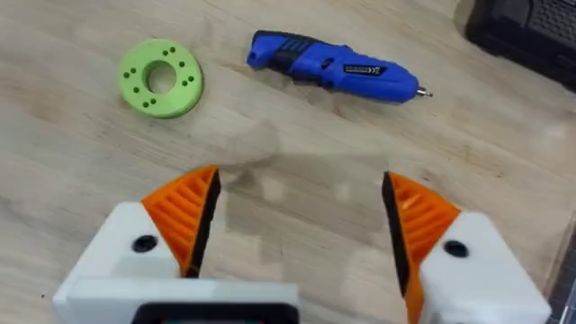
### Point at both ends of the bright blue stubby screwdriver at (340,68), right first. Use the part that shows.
(432,95) and (250,42)

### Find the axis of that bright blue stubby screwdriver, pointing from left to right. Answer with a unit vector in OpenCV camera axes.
x=0.96, y=0.26, z=0.06

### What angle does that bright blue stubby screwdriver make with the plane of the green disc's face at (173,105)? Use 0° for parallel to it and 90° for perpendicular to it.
3 degrees

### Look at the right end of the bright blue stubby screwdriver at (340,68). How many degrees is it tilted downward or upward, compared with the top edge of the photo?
16 degrees downward

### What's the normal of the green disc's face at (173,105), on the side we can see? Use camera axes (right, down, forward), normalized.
x=0.12, y=-0.02, z=-0.99

